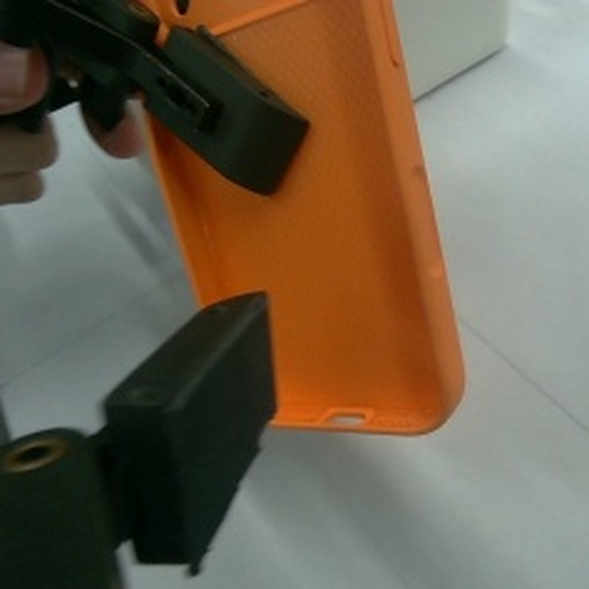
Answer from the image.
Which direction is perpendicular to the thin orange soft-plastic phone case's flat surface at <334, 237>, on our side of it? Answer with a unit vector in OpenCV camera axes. [-0.57, 0.35, -0.74]
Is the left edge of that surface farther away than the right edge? Yep.
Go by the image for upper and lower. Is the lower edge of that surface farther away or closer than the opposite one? Farther away.
